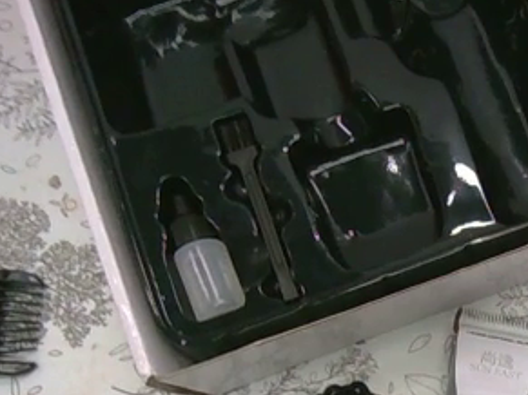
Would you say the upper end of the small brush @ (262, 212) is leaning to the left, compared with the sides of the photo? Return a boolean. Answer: True
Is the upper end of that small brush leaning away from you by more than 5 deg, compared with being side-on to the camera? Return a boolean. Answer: True
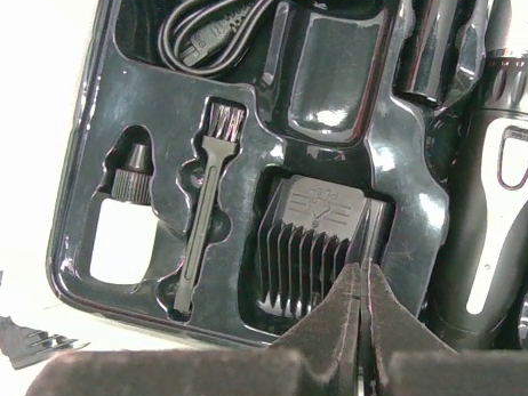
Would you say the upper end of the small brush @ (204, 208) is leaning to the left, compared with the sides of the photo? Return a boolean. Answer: False
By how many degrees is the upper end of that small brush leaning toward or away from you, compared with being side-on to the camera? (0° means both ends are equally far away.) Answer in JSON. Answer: {"direction": "toward", "degrees": 6}
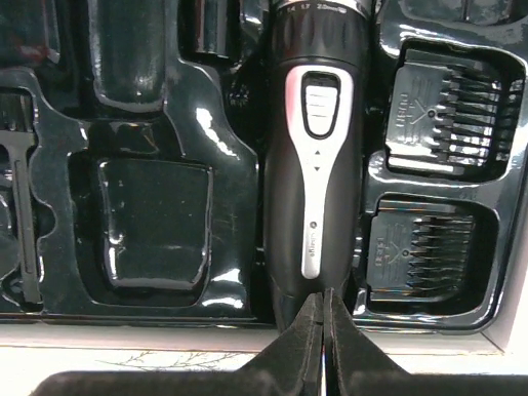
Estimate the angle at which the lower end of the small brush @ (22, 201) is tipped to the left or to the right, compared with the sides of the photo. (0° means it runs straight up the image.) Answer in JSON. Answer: {"direction": "right", "degrees": 5}
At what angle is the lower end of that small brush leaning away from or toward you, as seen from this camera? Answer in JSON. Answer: {"direction": "away", "degrees": 11}
